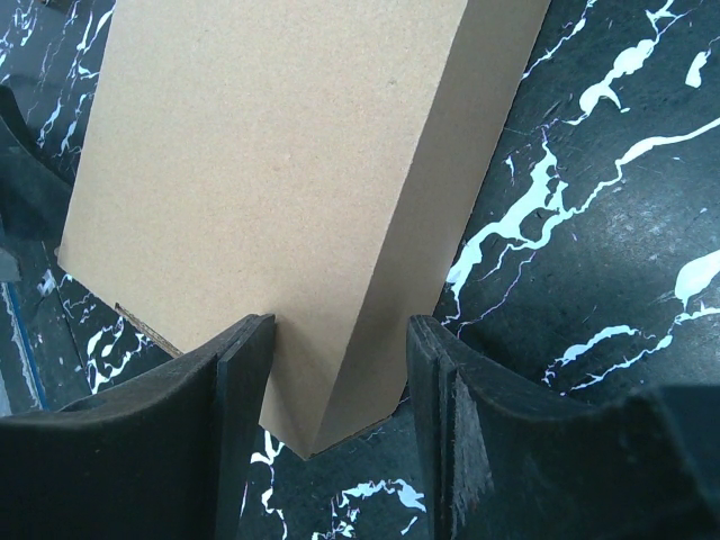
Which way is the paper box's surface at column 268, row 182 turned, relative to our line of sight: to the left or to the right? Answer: left
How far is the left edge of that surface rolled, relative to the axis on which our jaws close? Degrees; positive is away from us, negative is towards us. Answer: 32
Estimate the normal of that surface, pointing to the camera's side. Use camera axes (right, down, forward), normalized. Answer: x=-0.51, y=-0.04, z=-0.86
